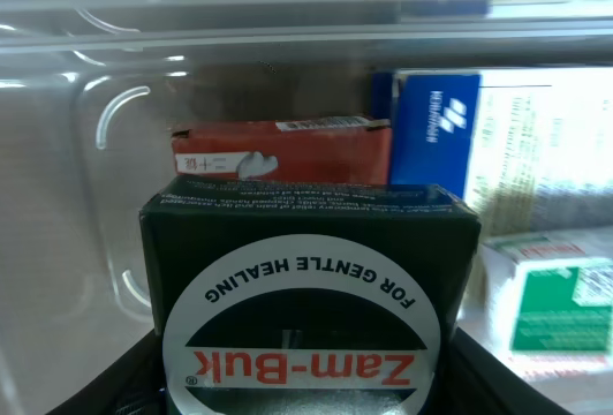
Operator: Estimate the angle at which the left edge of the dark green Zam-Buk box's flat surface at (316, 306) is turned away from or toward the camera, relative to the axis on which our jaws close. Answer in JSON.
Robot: {"direction": "toward", "degrees": 1}
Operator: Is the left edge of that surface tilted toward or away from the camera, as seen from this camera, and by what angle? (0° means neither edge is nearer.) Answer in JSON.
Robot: {"direction": "toward", "degrees": 4}
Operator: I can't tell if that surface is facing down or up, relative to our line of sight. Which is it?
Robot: down
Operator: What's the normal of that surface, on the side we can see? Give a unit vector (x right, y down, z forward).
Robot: (0.05, 0.26, -0.97)
